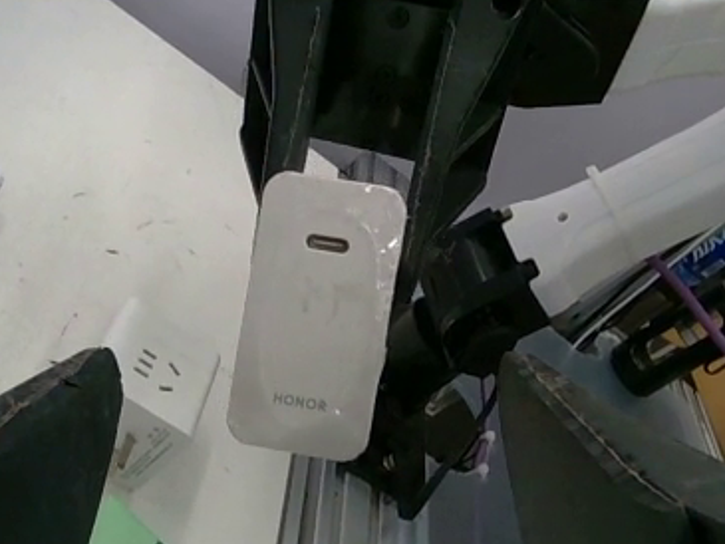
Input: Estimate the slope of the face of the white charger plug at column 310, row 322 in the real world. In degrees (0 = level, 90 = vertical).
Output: 62 degrees.
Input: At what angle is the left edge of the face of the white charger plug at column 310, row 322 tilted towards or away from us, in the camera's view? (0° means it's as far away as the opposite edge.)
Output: Away by 7 degrees.
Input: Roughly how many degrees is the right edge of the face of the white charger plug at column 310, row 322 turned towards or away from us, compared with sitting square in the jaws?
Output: Towards by 5 degrees.
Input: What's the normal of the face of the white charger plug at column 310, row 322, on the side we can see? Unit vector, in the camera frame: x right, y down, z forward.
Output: [-0.06, -0.01, -1.00]
